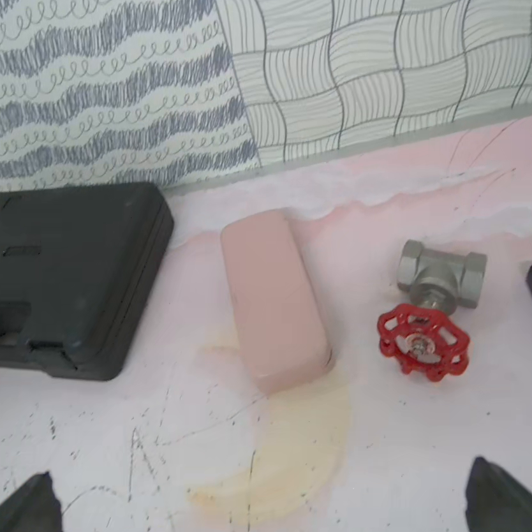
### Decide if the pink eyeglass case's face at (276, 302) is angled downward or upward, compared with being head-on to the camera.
Upward

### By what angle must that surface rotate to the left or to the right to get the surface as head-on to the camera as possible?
Turn it 14° to the right

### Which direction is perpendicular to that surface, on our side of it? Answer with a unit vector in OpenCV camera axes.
[-0.22, -0.62, -0.75]

